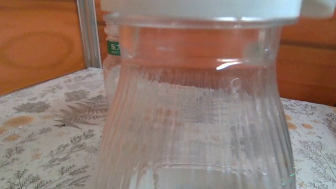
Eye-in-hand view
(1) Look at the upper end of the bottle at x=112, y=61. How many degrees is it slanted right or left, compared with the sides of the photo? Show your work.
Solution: Ends: upper x=113, y=12; lower x=110, y=105
Result: 1 degree right
